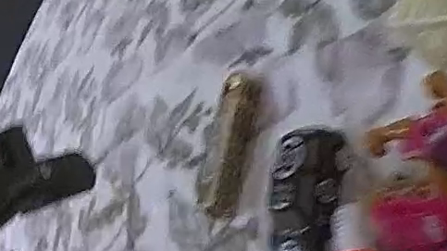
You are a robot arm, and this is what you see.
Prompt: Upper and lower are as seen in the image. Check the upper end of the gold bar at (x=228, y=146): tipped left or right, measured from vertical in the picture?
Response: Right

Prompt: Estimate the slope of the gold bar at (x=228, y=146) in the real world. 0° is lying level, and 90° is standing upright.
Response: 1°

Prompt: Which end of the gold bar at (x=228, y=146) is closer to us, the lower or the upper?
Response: The lower end

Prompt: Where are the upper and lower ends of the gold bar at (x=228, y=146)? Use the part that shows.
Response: (x=248, y=73) and (x=213, y=220)

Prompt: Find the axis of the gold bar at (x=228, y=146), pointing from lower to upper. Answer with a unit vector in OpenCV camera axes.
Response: [0.27, -0.90, 0.35]

